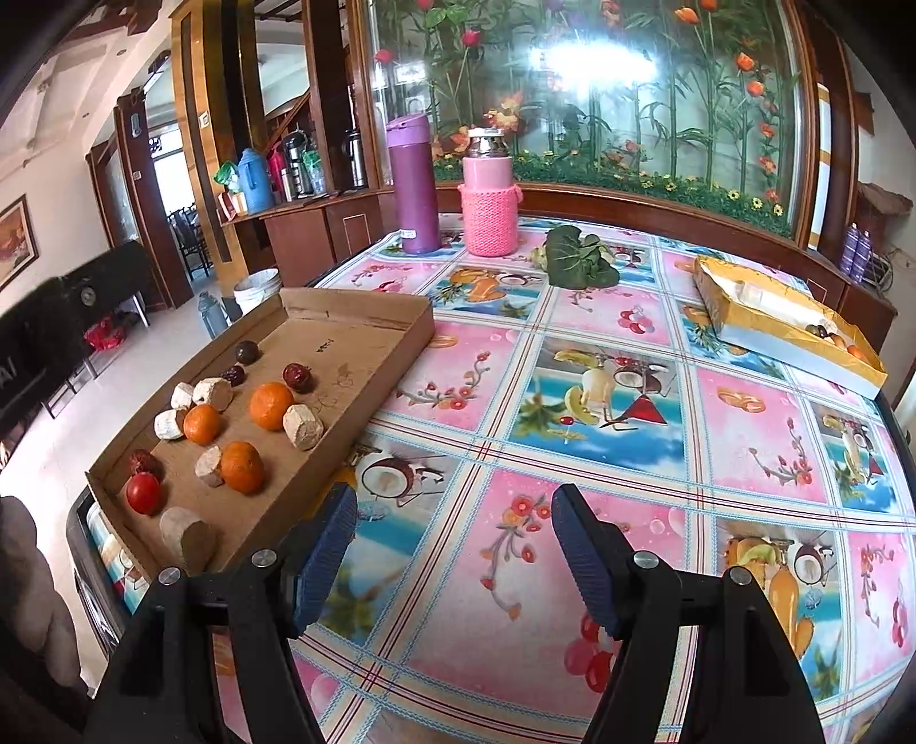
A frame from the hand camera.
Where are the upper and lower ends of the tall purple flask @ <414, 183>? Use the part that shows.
<406, 114> and <422, 254>

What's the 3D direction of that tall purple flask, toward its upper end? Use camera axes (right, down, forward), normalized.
[-0.07, -0.79, -0.61]

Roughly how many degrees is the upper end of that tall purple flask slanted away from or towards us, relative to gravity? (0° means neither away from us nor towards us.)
away from us by 1°

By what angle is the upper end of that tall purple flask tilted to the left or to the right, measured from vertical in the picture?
to the left by 7°

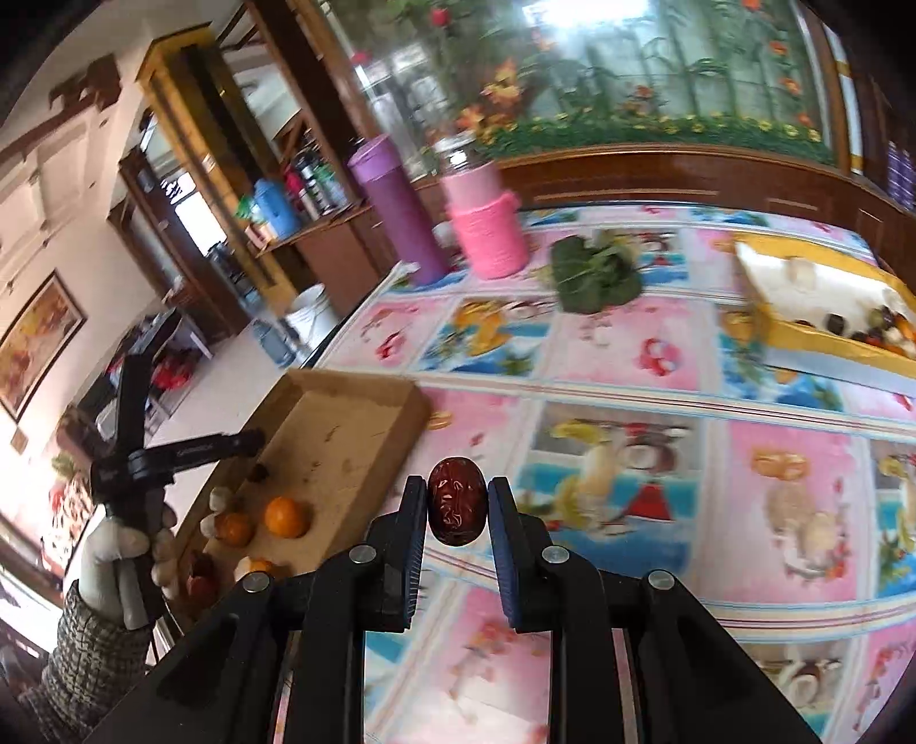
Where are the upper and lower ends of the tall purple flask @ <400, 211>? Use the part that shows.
<361, 145> and <438, 279>

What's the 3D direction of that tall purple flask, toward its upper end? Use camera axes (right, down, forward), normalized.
[-0.40, -0.67, -0.62]

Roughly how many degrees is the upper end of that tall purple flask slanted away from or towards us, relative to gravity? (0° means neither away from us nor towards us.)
away from us by 1°

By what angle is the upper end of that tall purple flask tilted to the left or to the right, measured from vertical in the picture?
to the left by 30°

